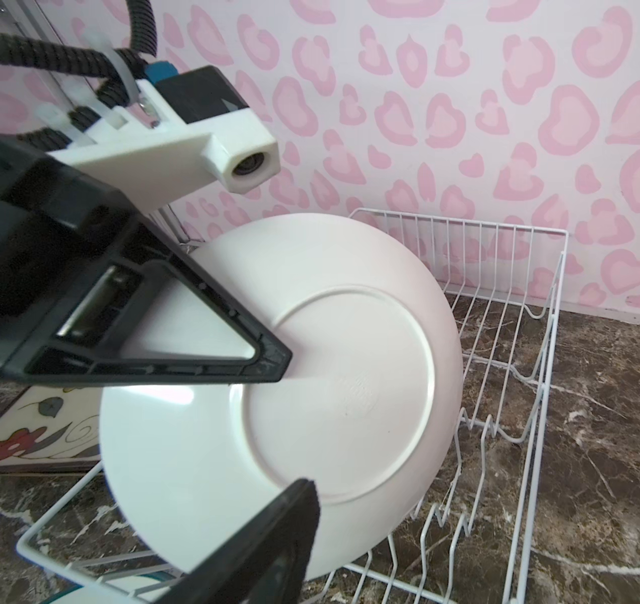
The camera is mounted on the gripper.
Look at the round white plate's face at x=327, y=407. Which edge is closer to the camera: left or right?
the left edge
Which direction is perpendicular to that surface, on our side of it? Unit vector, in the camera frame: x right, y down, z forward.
[0.32, -0.15, -0.94]
